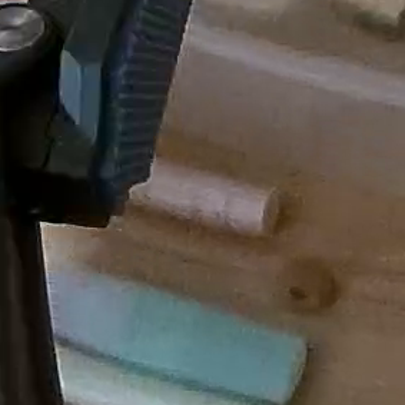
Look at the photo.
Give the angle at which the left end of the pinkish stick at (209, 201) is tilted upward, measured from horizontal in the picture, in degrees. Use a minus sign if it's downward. 15
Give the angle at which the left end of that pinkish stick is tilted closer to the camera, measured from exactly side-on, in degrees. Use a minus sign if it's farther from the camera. -21
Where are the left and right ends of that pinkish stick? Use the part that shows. (136, 180) and (283, 218)
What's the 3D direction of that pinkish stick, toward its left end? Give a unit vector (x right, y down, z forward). (-0.90, -0.24, 0.36)
